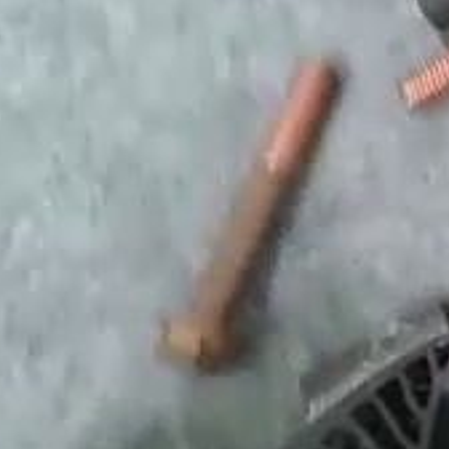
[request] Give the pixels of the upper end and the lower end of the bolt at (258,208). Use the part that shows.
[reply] (328,59) and (185,364)
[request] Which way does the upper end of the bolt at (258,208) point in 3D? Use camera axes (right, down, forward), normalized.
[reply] (0.40, -0.91, 0.14)
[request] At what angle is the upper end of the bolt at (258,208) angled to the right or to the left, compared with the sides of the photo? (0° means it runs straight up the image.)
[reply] right by 25°
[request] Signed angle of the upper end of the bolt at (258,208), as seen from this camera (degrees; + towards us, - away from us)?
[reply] -10
